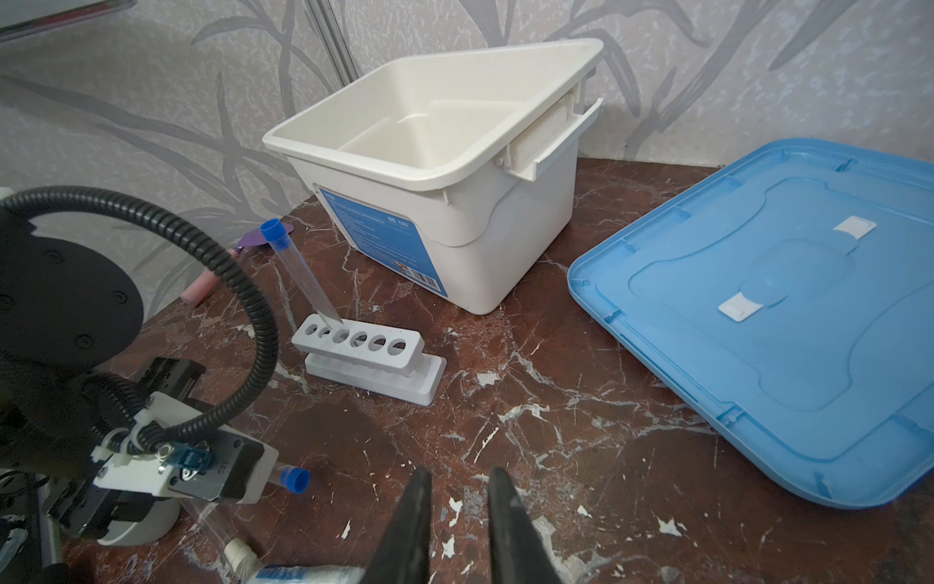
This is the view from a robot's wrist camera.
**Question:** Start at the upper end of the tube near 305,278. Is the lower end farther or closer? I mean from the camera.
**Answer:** Farther

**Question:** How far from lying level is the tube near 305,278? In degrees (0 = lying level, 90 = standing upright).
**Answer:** 85 degrees

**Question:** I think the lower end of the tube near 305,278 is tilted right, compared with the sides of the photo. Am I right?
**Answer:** Yes

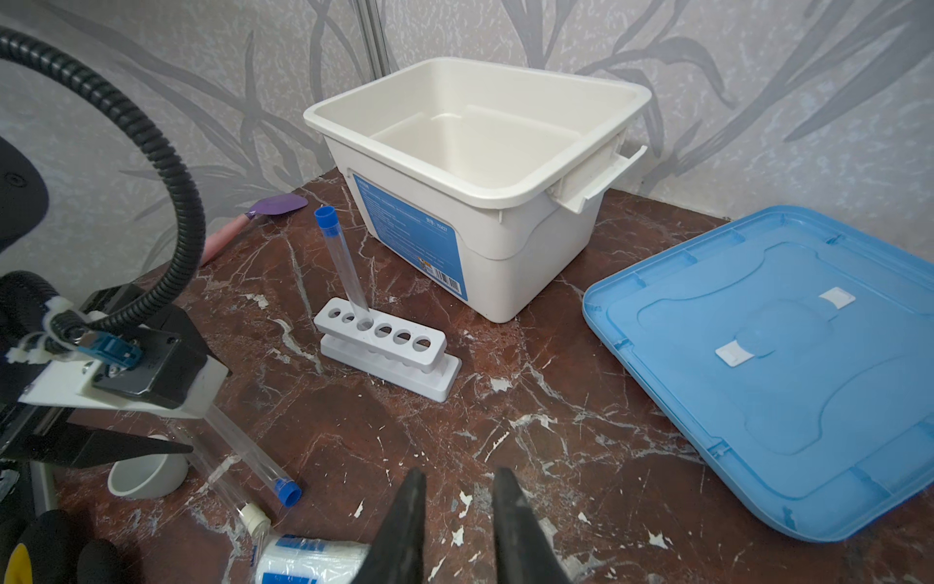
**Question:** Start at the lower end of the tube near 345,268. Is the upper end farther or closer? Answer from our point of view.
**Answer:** Closer

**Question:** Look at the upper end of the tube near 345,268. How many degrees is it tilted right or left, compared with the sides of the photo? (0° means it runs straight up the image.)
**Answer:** Left by 21 degrees

